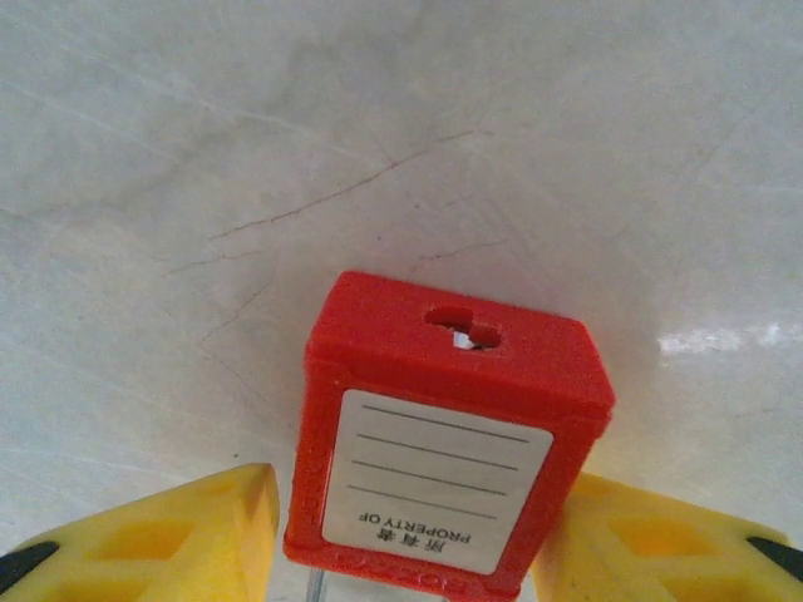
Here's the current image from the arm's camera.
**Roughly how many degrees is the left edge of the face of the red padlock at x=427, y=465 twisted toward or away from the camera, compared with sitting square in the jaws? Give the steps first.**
Normal (right, down, forward): (-0.11, 0.43, -0.90)
Line between the fingertips: (1.00, -0.01, 0.01)
Result: away from the camera by 7 deg

